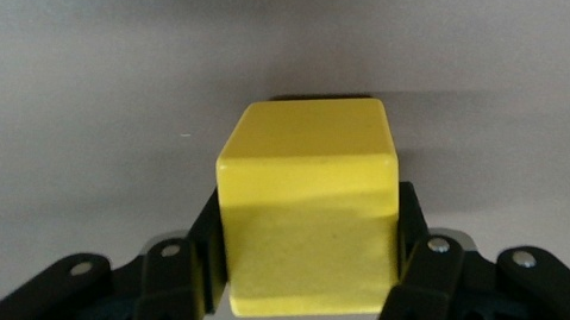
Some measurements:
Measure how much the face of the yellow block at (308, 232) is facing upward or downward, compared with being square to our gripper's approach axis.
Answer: Down by 2 deg
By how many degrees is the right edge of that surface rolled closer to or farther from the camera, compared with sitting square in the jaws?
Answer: 0 deg
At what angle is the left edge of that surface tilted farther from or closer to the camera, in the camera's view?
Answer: Farther by 4 deg
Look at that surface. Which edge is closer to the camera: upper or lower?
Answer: Upper
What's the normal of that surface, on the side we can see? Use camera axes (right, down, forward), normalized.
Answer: (-0.11, 0.40, -0.91)
